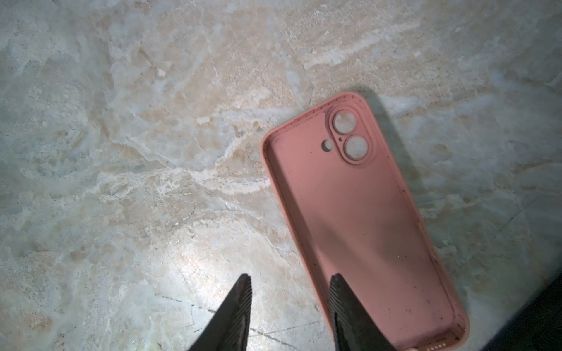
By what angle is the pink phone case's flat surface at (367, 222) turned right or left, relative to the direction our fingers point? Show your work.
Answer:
Normal (right, down, forward): [-0.21, -0.04, -0.98]
Fingers: [0.02, -0.46, 0.89]
Result: Left by 12°.
